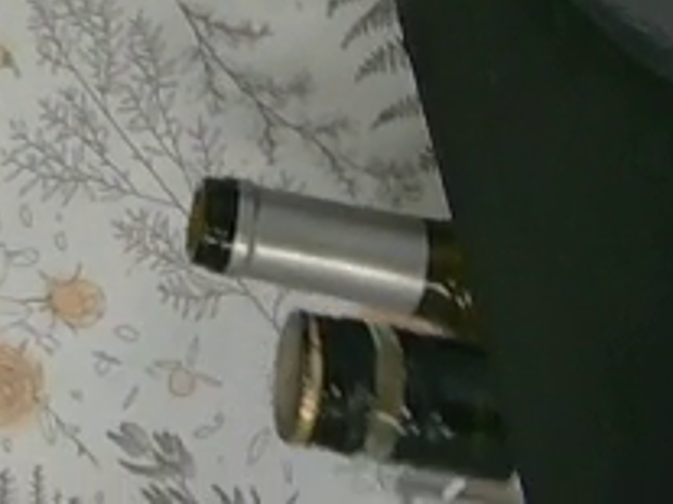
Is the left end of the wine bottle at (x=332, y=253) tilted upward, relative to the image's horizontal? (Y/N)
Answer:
Y
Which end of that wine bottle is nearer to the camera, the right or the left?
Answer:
The left end
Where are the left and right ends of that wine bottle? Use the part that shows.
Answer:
(x=189, y=220) and (x=482, y=287)
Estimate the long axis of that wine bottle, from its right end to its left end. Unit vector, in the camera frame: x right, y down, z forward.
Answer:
[-0.94, -0.17, -0.29]
